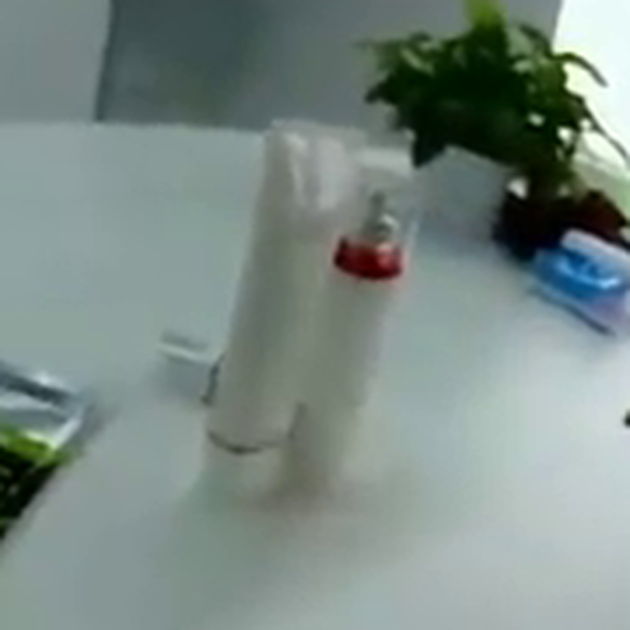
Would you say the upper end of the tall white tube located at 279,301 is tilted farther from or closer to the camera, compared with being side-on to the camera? Closer
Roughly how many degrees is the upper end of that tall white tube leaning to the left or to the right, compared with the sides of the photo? Right by 14 degrees
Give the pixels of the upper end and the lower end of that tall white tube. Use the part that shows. 322,127 and 232,477
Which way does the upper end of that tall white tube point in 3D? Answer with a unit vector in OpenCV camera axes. (0.27, -0.91, -0.32)
